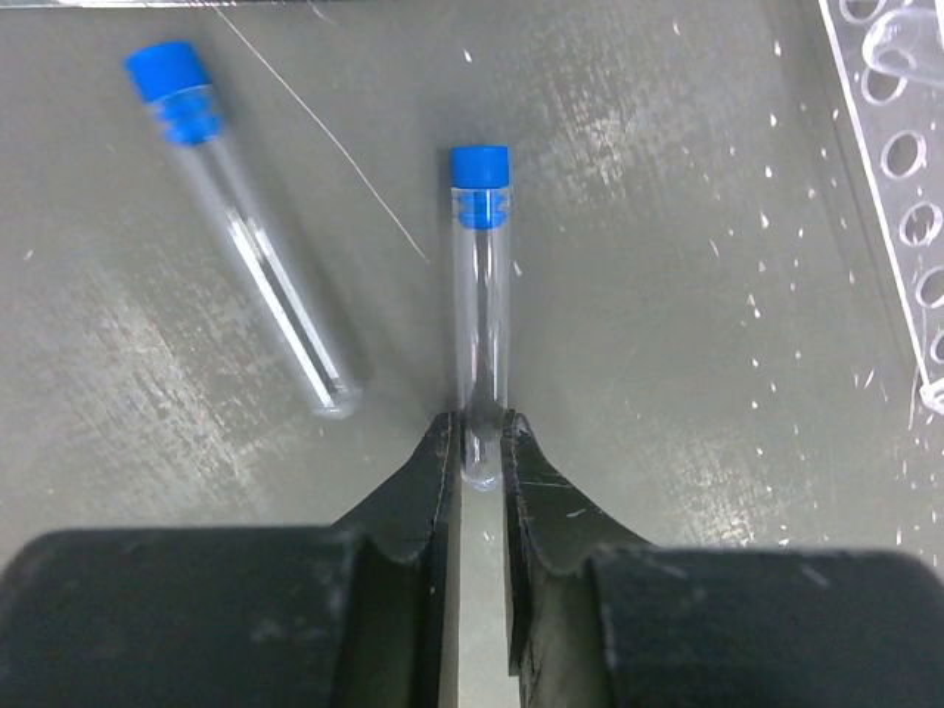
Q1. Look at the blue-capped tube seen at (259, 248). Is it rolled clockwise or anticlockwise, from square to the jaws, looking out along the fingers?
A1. Anticlockwise.

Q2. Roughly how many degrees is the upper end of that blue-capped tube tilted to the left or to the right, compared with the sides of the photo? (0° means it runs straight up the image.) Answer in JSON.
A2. {"direction": "left", "degrees": 29}

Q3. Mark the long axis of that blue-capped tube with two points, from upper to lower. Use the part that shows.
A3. (149, 46) and (350, 413)

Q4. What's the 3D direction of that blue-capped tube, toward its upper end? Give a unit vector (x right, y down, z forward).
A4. (-0.37, -0.85, -0.37)

